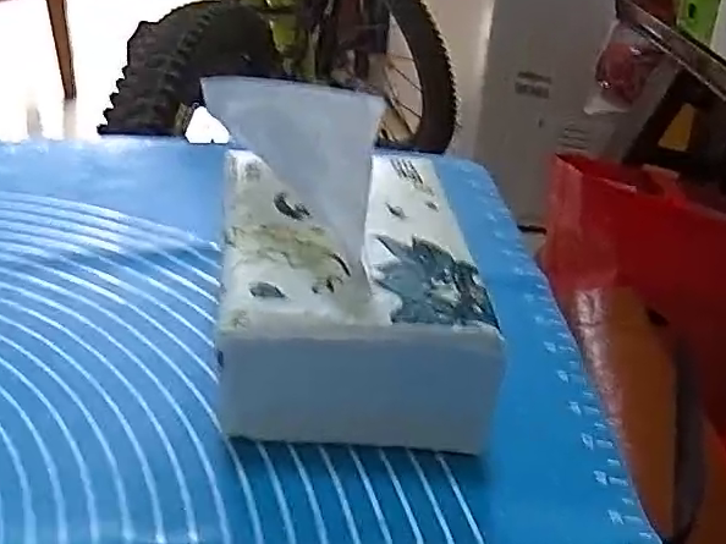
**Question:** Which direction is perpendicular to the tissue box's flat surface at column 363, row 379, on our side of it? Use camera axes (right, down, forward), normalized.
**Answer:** (0.09, 0.48, -0.87)

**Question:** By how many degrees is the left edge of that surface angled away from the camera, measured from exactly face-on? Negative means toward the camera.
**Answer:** -6

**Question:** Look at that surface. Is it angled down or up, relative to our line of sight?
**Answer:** down

